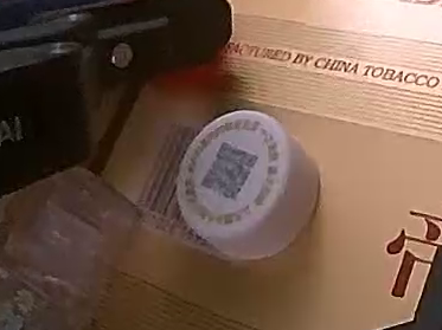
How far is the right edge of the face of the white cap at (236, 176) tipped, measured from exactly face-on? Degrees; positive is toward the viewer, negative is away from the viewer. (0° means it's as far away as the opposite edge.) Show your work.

Normal (right, down, forward): x=-0.52, y=-0.34, z=-0.79
Result: 32

